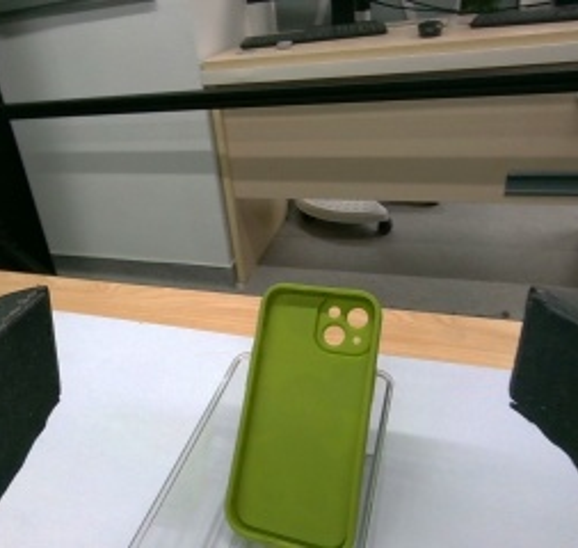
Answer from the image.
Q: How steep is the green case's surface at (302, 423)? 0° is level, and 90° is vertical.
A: 43 degrees.
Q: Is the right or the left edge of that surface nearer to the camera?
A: The right edge.
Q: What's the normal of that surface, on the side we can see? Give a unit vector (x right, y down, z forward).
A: (-0.19, -0.31, -0.93)
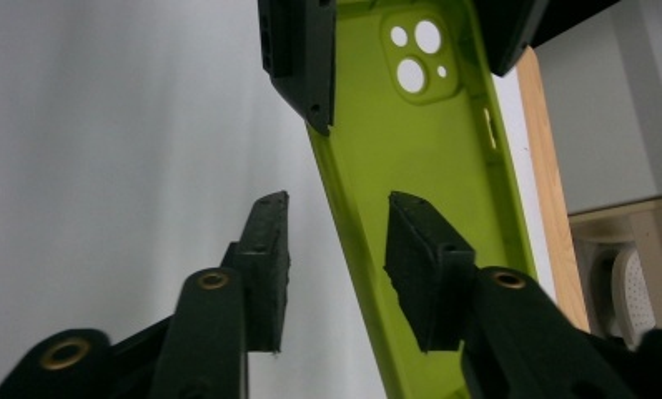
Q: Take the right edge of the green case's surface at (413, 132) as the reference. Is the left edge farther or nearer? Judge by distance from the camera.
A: Nearer.
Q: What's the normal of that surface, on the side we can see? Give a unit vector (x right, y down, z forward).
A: (0.41, -0.03, -0.91)
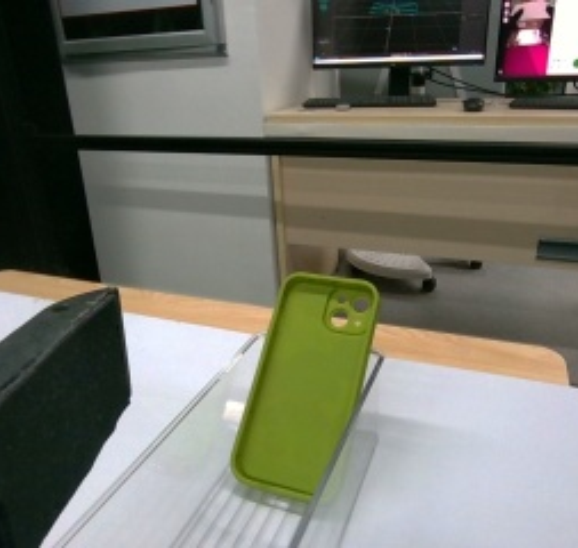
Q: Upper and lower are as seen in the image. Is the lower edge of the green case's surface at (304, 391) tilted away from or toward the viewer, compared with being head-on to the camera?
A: Toward the viewer.
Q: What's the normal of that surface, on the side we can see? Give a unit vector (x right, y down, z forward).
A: (-0.26, -0.44, -0.86)
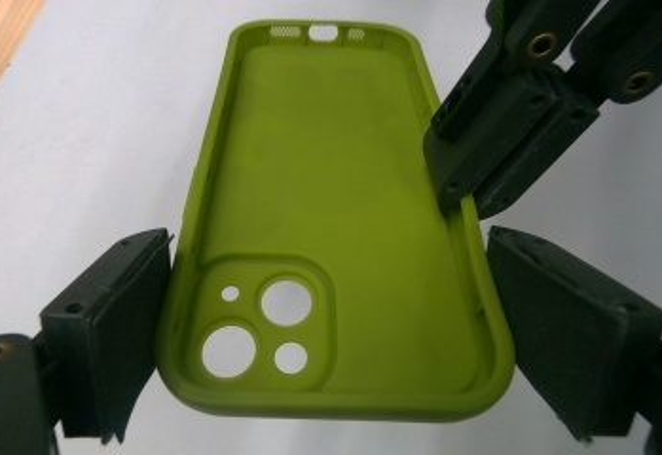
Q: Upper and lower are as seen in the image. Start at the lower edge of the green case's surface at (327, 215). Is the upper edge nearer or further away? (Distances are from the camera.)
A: Further away.
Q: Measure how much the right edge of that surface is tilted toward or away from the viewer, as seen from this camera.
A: Away from the viewer by 5 degrees.
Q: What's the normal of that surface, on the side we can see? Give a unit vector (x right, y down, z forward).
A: (0.08, -0.60, -0.80)
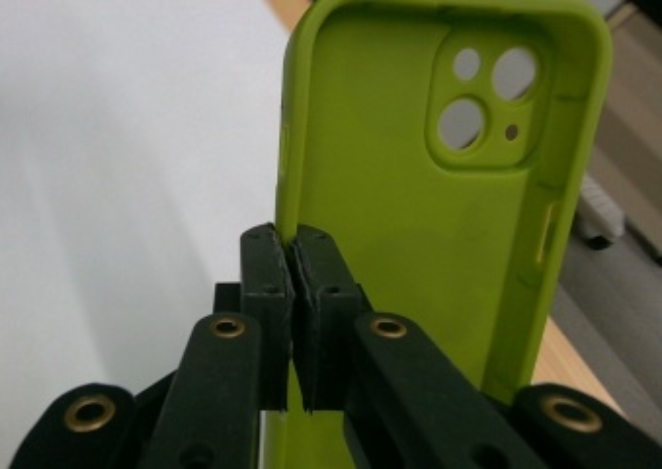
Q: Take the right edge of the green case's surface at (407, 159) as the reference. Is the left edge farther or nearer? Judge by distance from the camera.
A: Nearer.
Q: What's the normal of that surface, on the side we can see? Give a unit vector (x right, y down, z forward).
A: (0.24, 0.26, -0.94)
